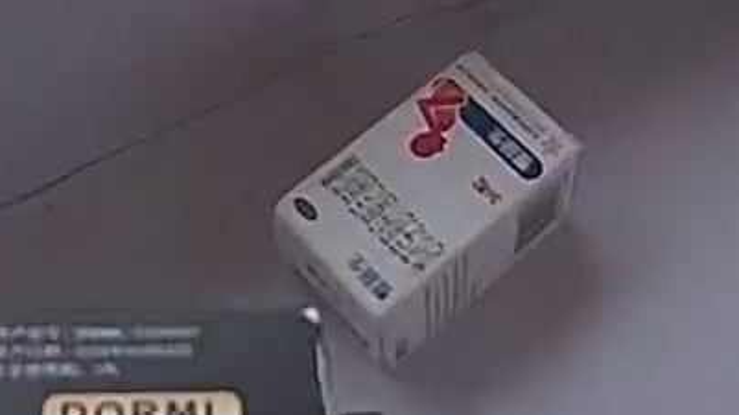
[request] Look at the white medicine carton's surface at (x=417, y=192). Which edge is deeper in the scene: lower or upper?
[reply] the upper edge
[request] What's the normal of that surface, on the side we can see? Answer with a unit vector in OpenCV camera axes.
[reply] [-0.08, -0.43, -0.90]
